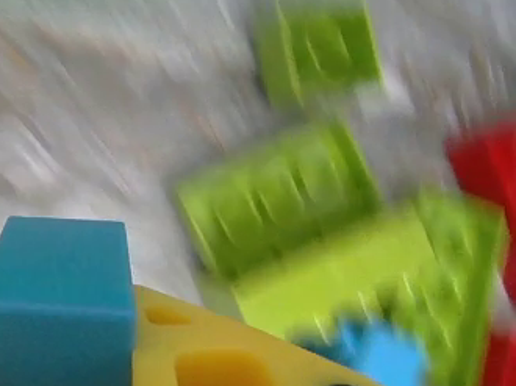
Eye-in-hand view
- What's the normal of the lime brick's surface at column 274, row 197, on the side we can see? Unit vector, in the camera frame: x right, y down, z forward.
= [0.46, 0.00, -0.89]
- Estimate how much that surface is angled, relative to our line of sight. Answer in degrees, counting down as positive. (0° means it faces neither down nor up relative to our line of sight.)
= 0
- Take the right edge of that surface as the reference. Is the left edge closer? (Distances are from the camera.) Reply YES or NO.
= YES
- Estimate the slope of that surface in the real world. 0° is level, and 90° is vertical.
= 1 degree.
